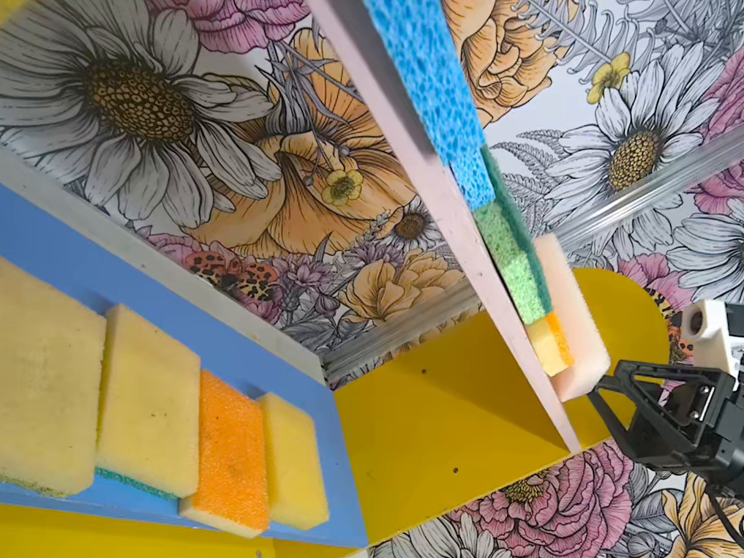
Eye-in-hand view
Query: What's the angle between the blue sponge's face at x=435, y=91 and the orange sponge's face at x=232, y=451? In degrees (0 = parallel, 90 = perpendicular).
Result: 85 degrees
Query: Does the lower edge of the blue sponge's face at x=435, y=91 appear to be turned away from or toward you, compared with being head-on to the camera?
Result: away
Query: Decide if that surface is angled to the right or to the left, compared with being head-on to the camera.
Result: right
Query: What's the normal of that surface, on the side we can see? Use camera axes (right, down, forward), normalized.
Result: x=0.32, y=0.73, z=-0.60
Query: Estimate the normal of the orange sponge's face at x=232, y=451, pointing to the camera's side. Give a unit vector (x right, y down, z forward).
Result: x=0.85, y=-0.46, z=-0.26
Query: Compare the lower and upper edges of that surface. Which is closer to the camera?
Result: lower
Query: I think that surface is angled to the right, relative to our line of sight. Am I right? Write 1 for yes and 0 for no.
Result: 1
